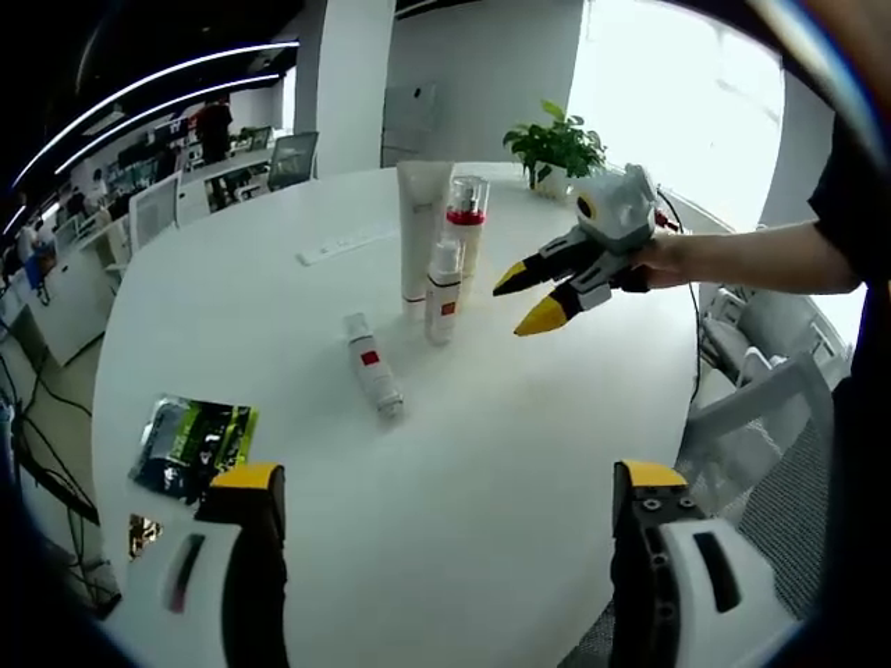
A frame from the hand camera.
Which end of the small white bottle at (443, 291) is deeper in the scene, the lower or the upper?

Lower.

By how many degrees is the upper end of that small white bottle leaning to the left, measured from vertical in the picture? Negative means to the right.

-5

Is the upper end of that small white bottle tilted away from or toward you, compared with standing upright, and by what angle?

Away by 4 degrees.

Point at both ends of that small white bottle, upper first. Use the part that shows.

(448, 238) and (439, 344)

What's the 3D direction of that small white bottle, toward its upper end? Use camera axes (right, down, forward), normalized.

(0.08, -0.78, -0.62)

